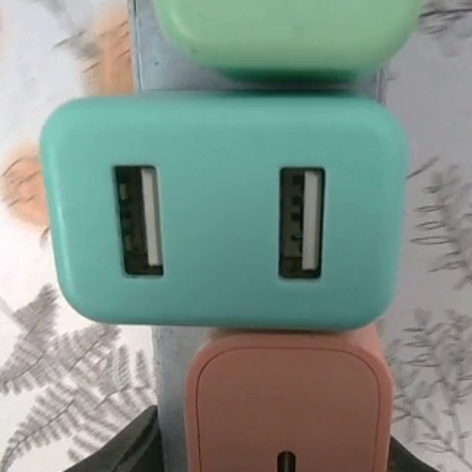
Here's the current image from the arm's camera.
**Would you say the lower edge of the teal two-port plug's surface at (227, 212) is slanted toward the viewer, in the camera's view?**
no

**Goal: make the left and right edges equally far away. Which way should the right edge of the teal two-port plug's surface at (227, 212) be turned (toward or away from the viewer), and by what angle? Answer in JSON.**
{"turn": "away", "degrees": 10}

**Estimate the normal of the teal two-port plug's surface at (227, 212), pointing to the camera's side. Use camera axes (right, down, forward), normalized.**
[-0.16, 0.22, -0.96]

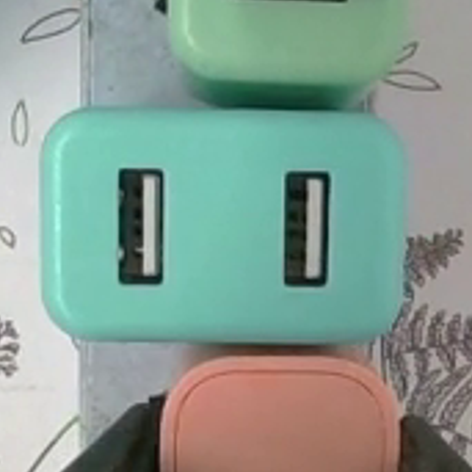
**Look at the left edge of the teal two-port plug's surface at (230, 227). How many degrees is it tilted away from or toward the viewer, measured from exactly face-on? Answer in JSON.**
{"direction": "none", "degrees": 0}

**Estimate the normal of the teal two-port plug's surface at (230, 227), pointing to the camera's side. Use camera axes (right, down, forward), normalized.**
[0.01, 0.06, -1.00]

